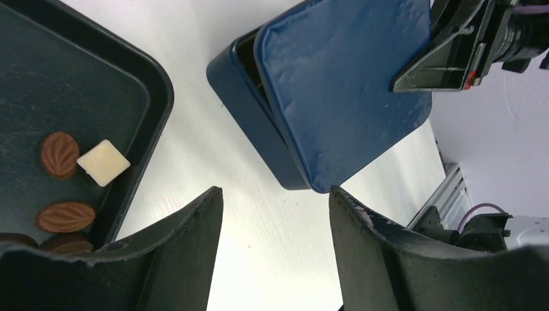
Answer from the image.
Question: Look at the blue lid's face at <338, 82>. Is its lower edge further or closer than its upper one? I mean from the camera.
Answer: further

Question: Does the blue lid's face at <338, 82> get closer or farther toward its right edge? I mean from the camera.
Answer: farther

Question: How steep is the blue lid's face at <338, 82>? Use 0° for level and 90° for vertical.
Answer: 31°

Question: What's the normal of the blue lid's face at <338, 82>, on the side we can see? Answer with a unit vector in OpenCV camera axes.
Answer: x=0.44, y=0.36, z=-0.82

